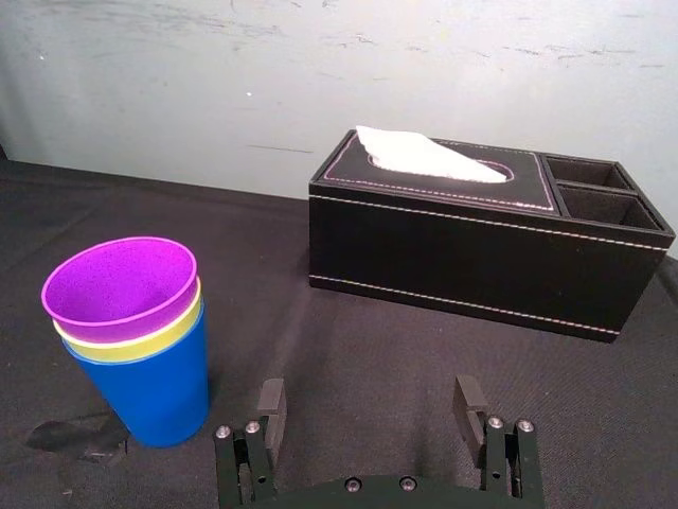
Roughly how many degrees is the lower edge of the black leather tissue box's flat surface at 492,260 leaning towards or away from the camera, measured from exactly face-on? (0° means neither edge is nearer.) 35 degrees away
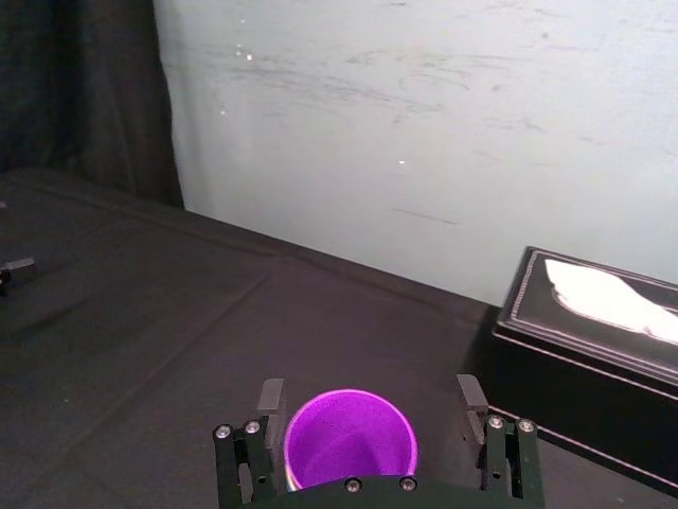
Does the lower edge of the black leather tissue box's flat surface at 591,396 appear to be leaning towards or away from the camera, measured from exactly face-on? away
